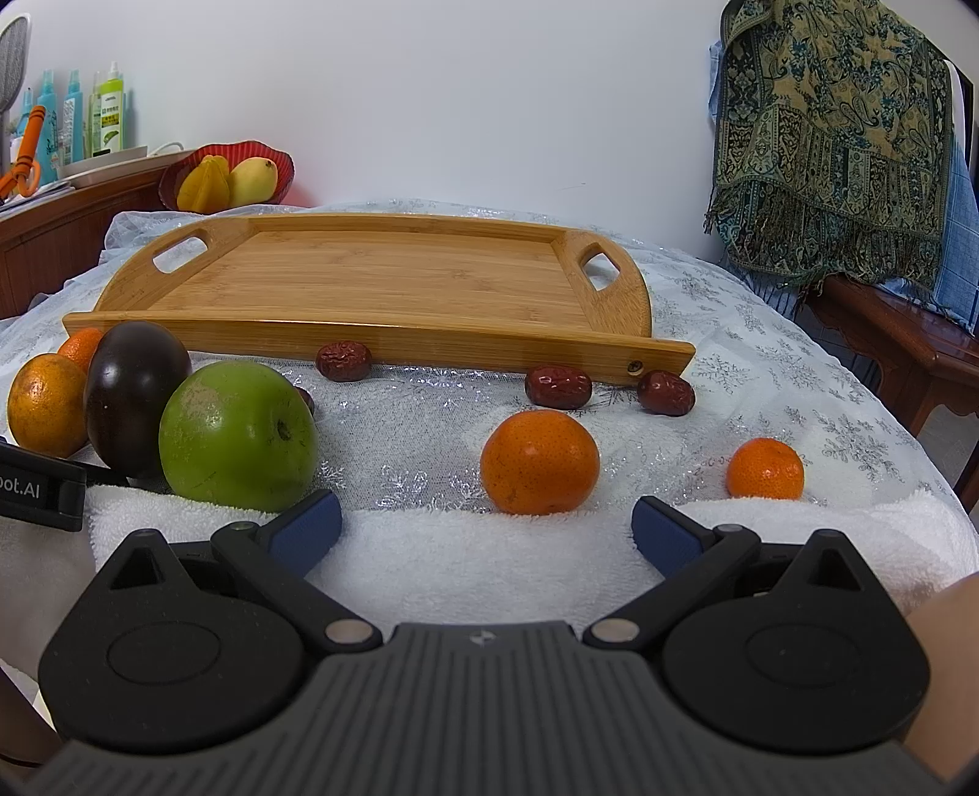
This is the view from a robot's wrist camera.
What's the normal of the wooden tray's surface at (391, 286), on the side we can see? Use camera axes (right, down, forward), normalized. [0.09, -0.83, -0.55]
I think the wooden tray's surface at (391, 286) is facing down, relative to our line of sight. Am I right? No.
